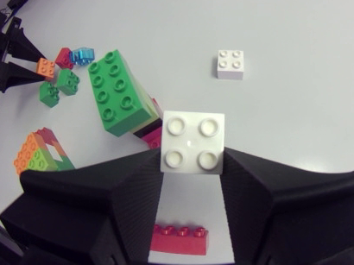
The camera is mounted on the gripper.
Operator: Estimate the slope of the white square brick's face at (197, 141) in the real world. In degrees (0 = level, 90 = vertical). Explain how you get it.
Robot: Normal (right, down, forward): [0.02, 0.00, -1.00]
Up: [-0.24, -0.26, -0.93]
Result: 22°.
